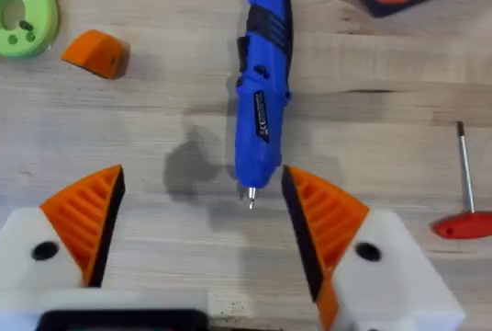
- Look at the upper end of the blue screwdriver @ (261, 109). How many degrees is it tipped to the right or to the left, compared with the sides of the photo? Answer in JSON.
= {"direction": "right", "degrees": 5}
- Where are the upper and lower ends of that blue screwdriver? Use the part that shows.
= (271, 0) and (251, 208)
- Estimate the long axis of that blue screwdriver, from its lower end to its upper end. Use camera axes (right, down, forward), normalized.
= x=0.09, y=-0.99, z=-0.08
